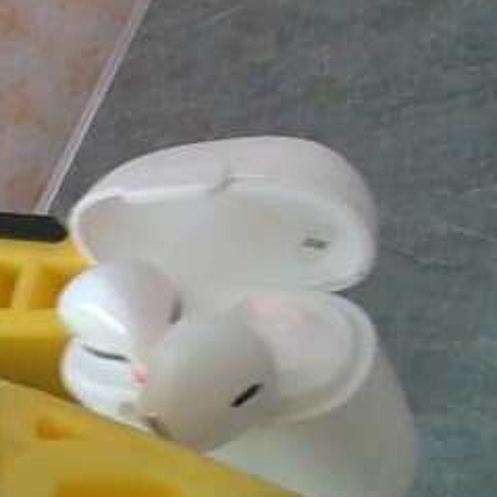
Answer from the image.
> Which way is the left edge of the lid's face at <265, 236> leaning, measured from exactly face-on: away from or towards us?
away from us
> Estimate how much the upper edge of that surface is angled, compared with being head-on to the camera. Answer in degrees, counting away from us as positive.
-45
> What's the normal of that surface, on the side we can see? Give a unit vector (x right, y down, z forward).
[-0.21, 0.70, -0.68]
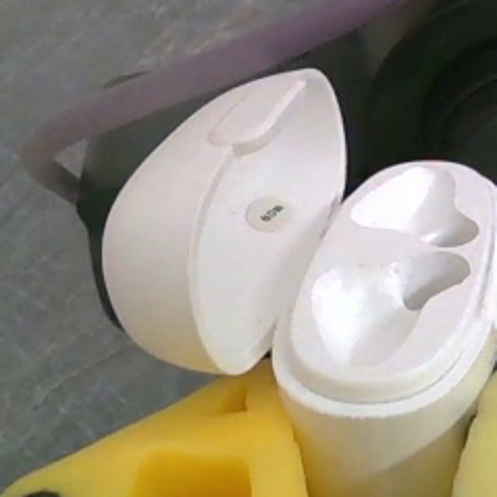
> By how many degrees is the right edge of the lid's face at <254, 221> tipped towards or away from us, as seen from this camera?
60° away from us
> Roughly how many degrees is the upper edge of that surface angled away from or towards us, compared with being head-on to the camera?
3° away from us
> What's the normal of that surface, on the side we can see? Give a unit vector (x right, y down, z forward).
[0.87, -0.01, -0.50]
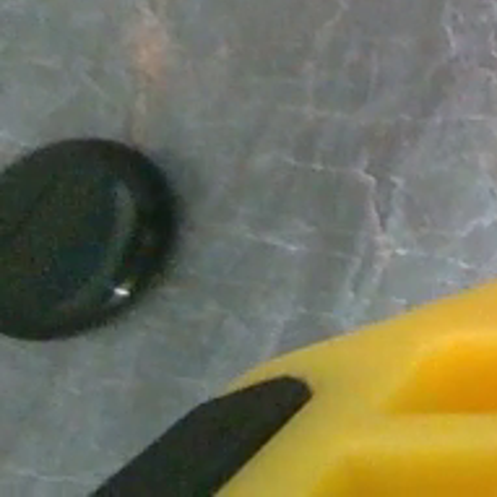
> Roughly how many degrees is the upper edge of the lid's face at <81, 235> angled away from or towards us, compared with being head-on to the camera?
2° away from us
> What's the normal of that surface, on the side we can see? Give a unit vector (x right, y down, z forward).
[-0.37, 0.00, -0.93]
